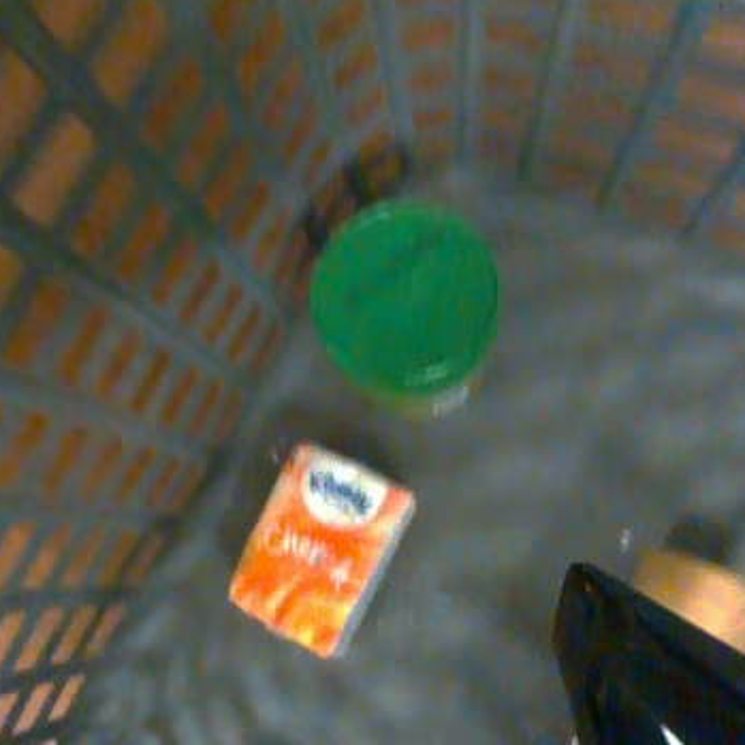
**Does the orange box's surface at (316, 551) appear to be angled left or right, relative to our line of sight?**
left

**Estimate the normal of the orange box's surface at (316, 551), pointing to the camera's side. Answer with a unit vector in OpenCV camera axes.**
x=-0.16, y=-0.23, z=-0.96

